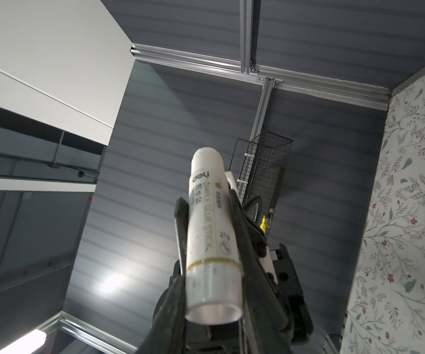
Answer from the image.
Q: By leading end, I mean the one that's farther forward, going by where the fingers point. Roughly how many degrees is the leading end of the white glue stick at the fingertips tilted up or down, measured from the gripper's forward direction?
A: up by 19 deg
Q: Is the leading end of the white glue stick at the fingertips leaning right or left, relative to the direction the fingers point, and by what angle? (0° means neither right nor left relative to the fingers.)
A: left by 4 deg
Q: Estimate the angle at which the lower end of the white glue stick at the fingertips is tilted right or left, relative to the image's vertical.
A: right by 3 deg
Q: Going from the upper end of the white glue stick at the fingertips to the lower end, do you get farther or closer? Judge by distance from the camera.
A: closer
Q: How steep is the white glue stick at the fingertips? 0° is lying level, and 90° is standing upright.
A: 22 deg
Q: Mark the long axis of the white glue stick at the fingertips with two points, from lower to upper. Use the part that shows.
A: <216, 324> and <206, 147>
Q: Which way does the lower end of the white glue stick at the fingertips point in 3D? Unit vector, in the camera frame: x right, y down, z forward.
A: [0.06, 0.73, -0.68]
